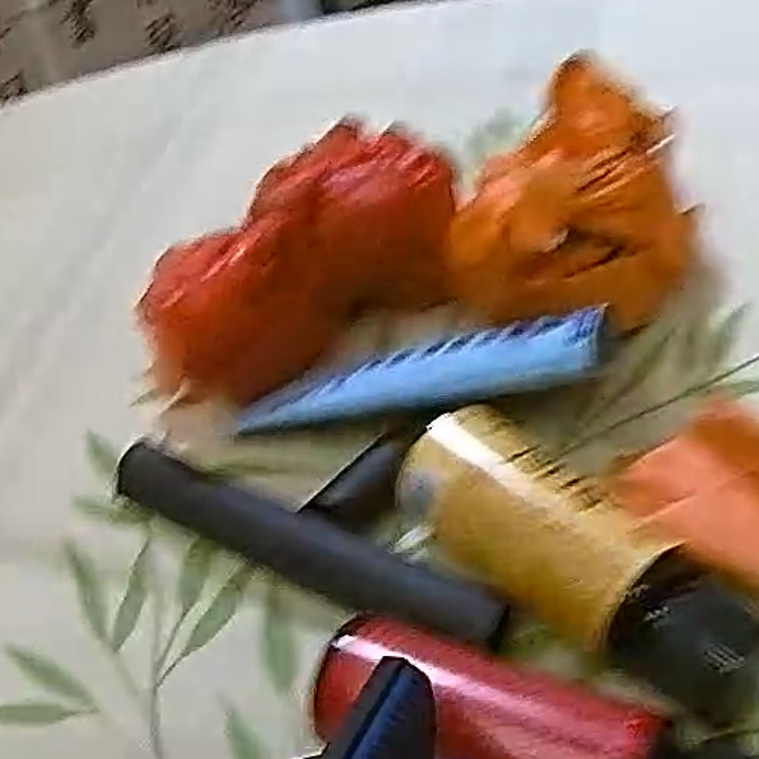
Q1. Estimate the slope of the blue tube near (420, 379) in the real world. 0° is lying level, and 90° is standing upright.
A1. 16 deg

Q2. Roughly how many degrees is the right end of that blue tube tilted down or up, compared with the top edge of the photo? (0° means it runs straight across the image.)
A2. up by 12 deg

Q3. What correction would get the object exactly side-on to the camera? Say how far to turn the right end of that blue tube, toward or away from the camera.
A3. turn it away from the camera by 33 deg

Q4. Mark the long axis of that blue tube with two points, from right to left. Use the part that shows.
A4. (609, 341) and (233, 420)

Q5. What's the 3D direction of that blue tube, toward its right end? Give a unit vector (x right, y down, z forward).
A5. x=0.81, y=-0.17, z=-0.56

